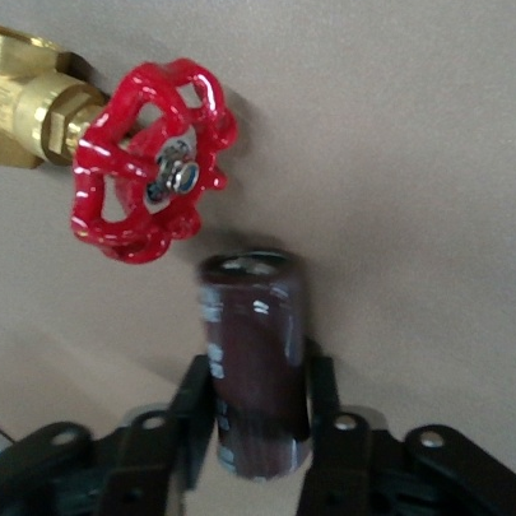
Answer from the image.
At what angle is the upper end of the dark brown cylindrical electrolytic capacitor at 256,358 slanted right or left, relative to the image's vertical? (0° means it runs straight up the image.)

5° left

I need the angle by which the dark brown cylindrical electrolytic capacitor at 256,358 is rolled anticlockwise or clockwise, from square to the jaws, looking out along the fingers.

2° anticlockwise

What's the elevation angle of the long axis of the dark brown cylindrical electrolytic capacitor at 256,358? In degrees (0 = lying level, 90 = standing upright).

3°

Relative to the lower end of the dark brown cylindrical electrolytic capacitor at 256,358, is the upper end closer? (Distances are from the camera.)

Yes

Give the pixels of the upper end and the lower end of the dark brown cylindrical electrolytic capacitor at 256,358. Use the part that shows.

247,250 and 267,478

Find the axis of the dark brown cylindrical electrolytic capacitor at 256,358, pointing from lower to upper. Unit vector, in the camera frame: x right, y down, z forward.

[-0.08, -0.96, -0.27]

